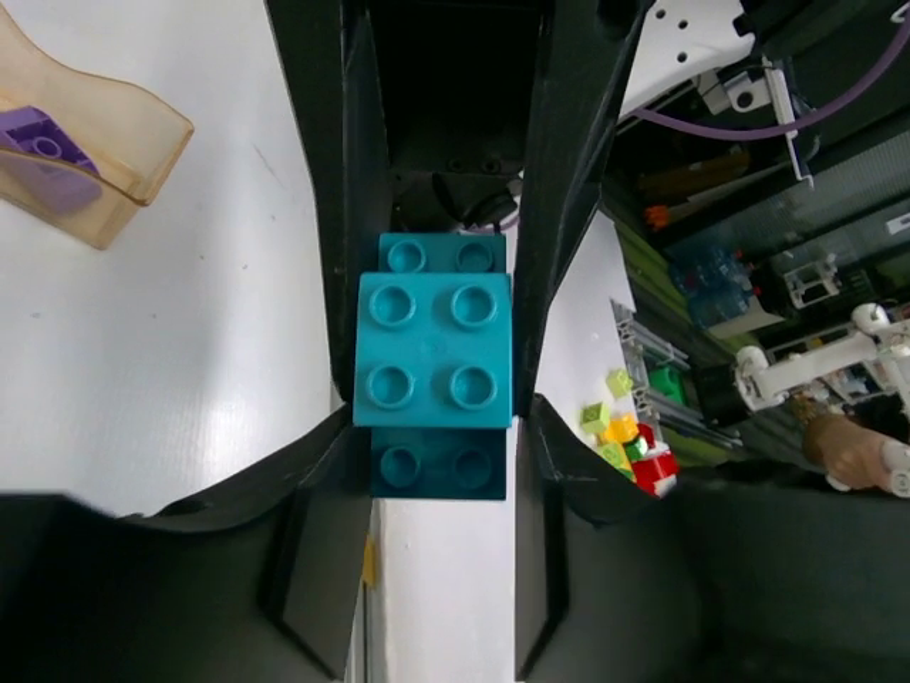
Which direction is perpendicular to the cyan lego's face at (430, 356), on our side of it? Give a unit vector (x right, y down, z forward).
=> [-0.07, -0.16, -0.98]
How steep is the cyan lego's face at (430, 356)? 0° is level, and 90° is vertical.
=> 53°.
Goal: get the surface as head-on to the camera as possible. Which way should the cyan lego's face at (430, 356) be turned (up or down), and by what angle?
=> Turn it down by 8°.
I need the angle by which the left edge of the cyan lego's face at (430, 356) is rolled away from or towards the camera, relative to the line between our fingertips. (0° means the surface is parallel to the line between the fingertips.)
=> Away by 4°.
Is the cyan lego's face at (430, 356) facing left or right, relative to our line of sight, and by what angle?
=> Left by 7°.
